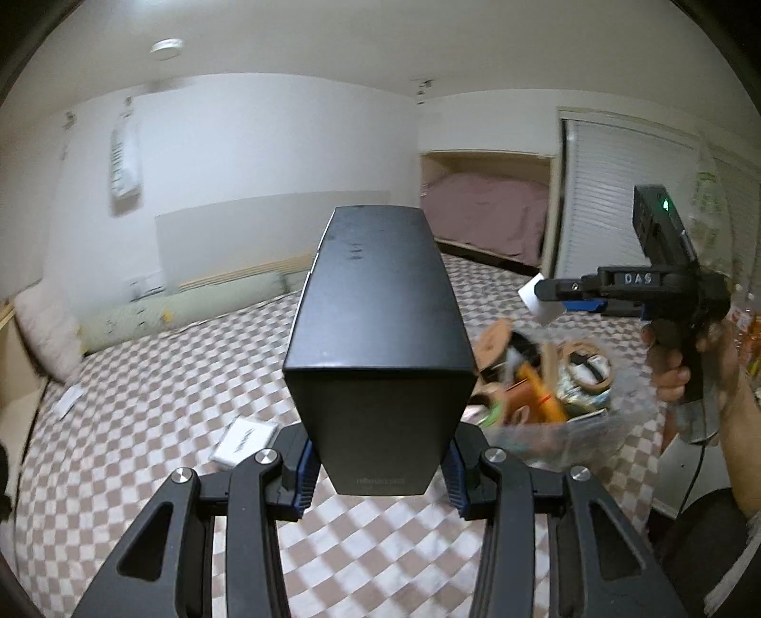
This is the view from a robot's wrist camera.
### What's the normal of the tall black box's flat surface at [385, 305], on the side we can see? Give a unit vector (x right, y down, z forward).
x=0.00, y=-0.77, z=-0.64

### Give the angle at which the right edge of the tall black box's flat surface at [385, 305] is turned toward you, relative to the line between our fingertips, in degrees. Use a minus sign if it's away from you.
1

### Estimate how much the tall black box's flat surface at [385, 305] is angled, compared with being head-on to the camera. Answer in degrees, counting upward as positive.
51

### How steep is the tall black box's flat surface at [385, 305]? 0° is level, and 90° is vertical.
15°.

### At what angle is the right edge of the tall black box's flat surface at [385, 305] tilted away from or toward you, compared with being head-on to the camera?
1° away.

